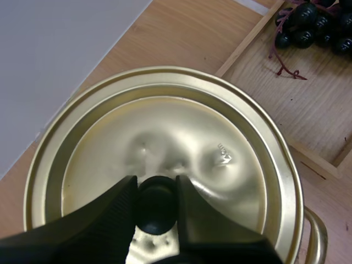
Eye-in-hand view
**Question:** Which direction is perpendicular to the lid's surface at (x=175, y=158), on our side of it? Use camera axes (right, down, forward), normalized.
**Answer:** (-0.08, -0.06, -0.99)

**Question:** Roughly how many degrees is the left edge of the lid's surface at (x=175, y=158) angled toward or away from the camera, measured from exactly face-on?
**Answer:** away from the camera by 5 degrees

